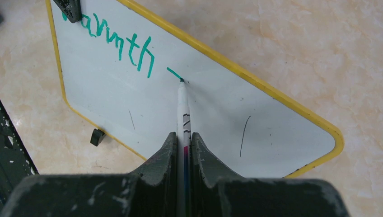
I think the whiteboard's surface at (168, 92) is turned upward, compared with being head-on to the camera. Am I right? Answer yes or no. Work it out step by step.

Normal (right, down, forward): x=-0.41, y=0.60, z=-0.69
Result: No

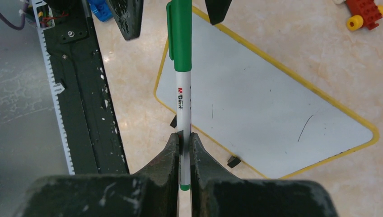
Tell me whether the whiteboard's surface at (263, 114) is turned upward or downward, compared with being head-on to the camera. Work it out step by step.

Normal (right, down, forward): x=-0.50, y=0.61, z=-0.61
Result: Downward

